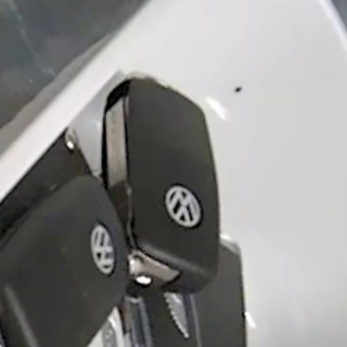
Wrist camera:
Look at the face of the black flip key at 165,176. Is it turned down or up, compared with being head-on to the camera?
Up

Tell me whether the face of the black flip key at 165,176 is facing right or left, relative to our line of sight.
Right

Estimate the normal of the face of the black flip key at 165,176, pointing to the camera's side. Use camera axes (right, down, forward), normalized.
x=0.69, y=-0.49, z=-0.54

